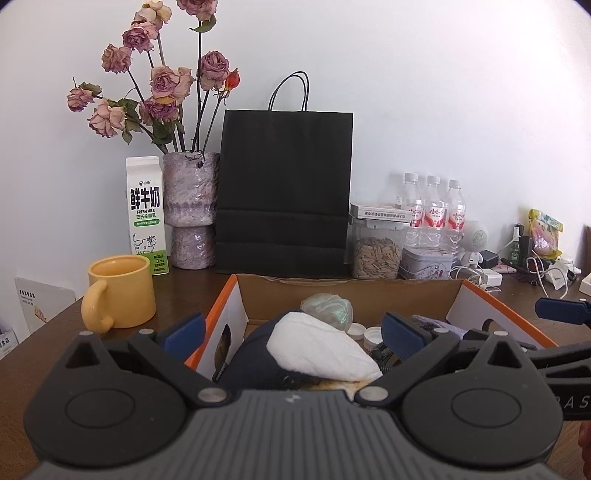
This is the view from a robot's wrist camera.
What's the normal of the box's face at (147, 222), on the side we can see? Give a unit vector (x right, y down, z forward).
(0.62, 0.19, -0.77)
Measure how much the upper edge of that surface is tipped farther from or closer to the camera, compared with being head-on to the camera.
7 degrees closer to the camera
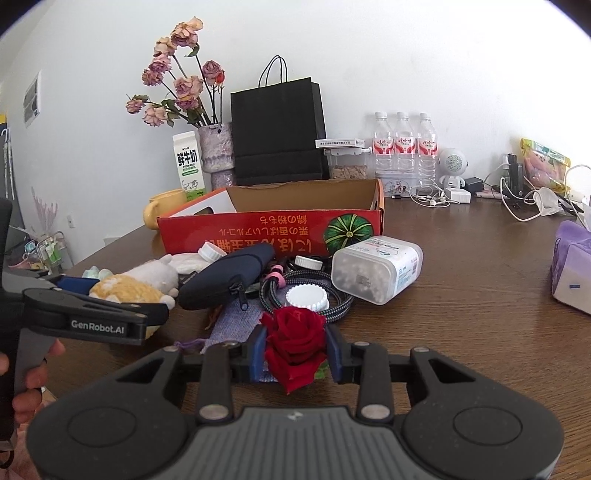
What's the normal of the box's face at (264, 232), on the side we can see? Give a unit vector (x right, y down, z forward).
(-0.26, 0.40, -0.88)
